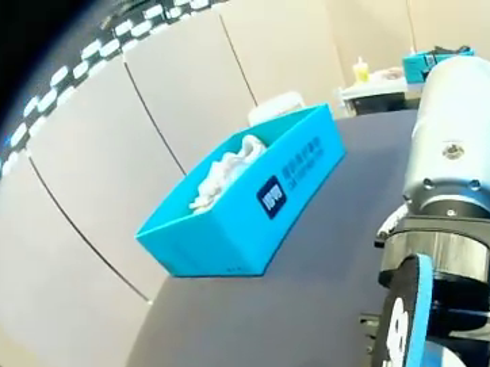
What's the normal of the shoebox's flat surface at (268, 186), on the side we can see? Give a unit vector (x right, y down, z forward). x=0.67, y=-0.14, z=-0.73
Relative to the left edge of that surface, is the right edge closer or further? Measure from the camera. Further
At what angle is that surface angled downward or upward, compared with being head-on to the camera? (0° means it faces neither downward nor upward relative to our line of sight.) 10 degrees up
